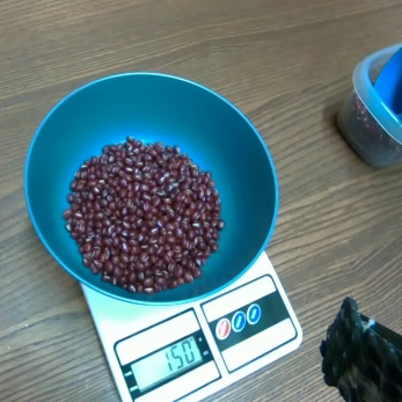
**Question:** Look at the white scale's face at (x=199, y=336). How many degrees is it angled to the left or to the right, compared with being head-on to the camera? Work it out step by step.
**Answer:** Normal (right, down, forward): [0.30, -0.29, -0.91]
Result: 17° right

